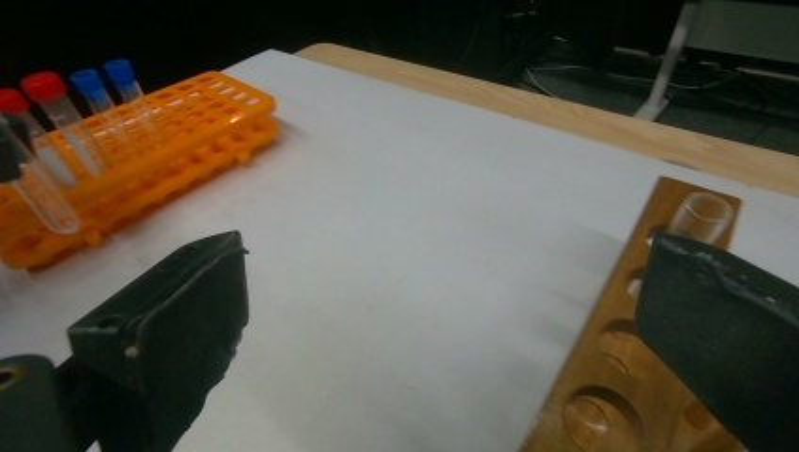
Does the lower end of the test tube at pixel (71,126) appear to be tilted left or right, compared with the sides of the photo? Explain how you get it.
Ends: lower (102,172); upper (35,73)
Result: Right

